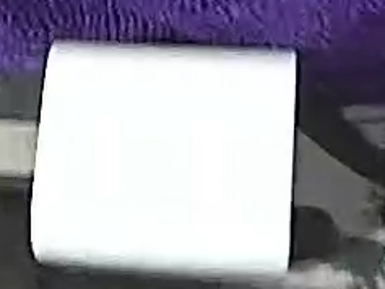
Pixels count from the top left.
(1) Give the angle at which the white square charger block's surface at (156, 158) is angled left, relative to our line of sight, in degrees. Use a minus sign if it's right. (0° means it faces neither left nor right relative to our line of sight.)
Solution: 8
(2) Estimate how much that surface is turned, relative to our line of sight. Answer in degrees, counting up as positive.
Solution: 8
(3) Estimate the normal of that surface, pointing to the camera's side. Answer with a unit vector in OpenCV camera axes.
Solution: [-0.10, -0.16, -0.98]
